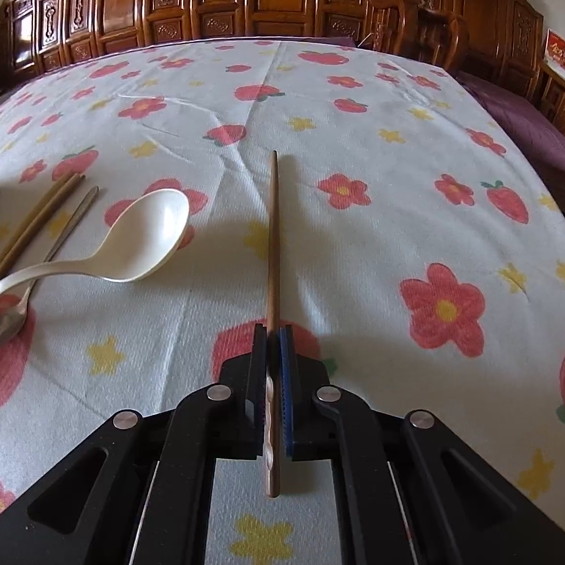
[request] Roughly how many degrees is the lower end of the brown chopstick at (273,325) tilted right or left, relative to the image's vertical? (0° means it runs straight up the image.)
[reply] 0°
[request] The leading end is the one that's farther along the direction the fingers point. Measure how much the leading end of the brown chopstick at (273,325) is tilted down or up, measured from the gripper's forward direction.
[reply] 36° up
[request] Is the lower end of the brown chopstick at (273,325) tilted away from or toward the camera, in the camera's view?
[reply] toward the camera
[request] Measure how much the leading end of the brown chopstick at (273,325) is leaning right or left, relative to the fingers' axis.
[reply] 0°
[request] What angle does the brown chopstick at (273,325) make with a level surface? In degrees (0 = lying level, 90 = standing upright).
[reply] 4°
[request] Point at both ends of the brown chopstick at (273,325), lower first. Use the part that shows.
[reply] (273,497) and (274,151)
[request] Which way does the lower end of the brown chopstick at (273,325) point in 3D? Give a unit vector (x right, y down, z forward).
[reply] [0.02, 0.82, -0.57]
